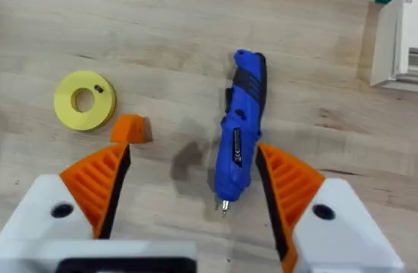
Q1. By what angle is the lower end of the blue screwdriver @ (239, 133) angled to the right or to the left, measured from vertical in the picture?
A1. 11 deg to the left

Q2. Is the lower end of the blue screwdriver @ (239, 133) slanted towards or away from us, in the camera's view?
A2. Towards us

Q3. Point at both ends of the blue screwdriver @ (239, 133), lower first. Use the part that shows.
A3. (224, 214) and (254, 51)

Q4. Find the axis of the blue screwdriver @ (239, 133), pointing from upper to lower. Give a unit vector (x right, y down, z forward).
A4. [-0.19, 0.98, -0.10]

